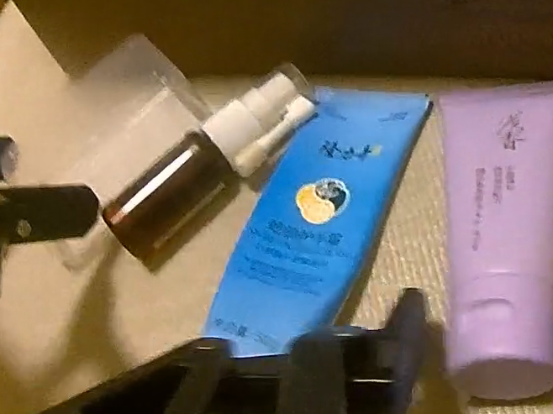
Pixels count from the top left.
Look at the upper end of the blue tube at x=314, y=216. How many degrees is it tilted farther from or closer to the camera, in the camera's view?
33° farther from the camera
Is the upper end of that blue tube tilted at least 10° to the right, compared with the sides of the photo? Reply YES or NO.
YES
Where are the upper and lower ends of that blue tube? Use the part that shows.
x=393, y=75 and x=240, y=358
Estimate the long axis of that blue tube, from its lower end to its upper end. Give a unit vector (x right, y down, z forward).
[0.45, -0.74, 0.50]
